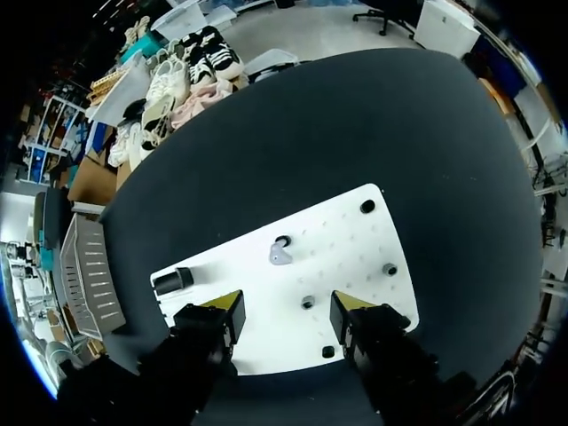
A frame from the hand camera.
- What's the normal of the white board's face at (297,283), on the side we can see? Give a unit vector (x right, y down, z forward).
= (-0.20, -0.11, -0.97)
